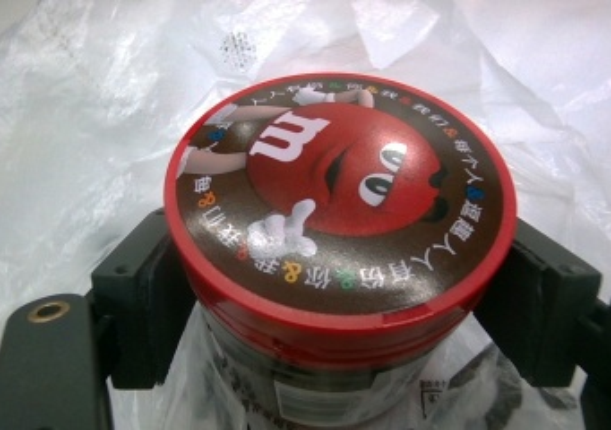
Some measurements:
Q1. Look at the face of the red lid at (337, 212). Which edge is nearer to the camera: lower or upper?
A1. lower

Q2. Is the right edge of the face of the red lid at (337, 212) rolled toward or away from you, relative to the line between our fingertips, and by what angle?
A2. 1 degree away

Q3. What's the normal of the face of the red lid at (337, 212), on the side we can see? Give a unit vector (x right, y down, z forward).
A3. x=0.02, y=-0.60, z=-0.80

